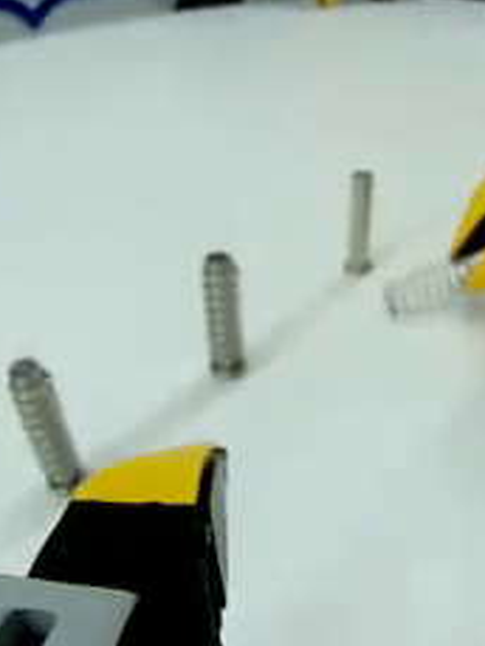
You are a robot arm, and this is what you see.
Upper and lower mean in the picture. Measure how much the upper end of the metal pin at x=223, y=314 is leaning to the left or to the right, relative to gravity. right by 1°
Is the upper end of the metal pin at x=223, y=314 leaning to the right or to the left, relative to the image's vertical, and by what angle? left by 5°
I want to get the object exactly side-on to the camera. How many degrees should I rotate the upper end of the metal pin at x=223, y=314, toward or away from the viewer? turn it away from the viewer by 37°
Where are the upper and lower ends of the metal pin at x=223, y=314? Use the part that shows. x=219, y=252 and x=229, y=376
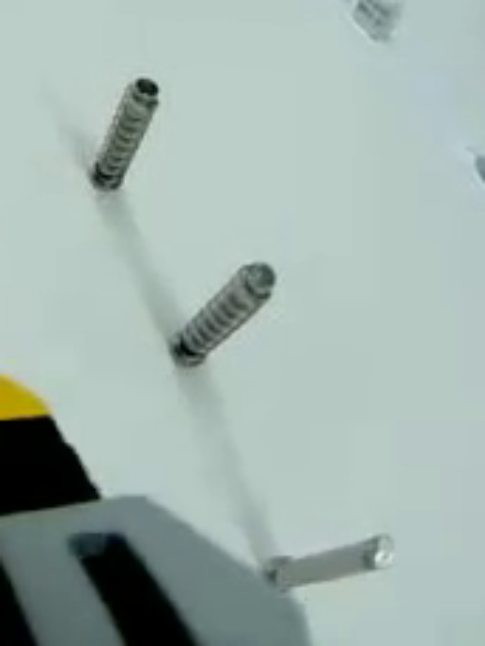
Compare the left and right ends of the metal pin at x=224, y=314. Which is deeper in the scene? left
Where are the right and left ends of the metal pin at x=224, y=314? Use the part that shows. x=269, y=267 and x=176, y=358
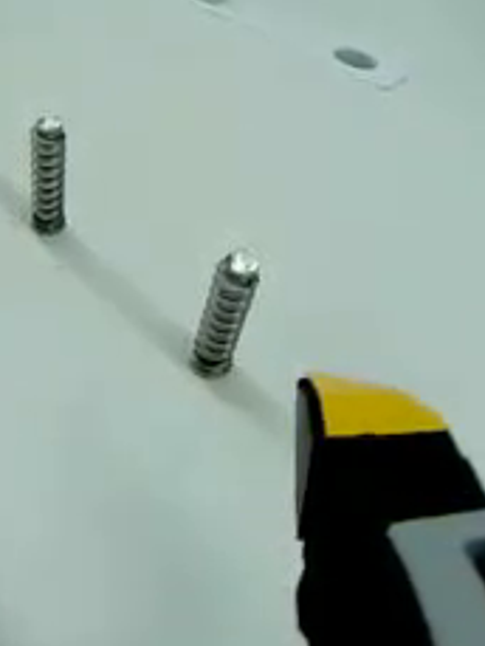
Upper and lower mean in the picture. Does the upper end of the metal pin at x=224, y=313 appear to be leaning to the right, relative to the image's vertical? yes
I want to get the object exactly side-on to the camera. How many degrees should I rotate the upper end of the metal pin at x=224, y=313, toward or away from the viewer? turn it away from the viewer by 47°
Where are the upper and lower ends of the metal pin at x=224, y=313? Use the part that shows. x=244, y=251 and x=204, y=375
